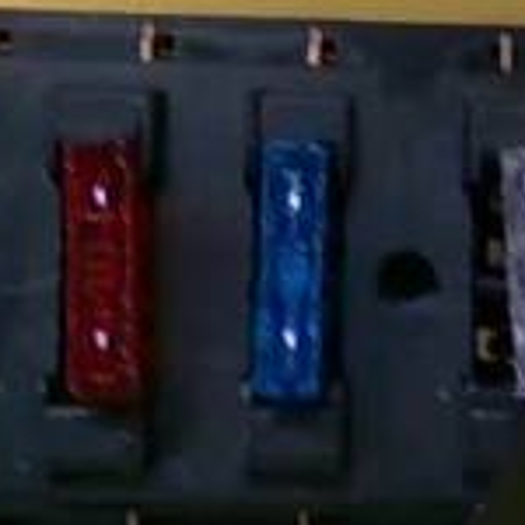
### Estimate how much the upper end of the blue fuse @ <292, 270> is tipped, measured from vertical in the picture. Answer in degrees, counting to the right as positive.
2

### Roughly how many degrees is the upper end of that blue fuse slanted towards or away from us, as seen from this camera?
7 degrees away

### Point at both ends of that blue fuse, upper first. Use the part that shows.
<296, 141> and <288, 400>

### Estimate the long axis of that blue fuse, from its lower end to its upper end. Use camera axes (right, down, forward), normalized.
x=0.03, y=-0.99, z=0.12

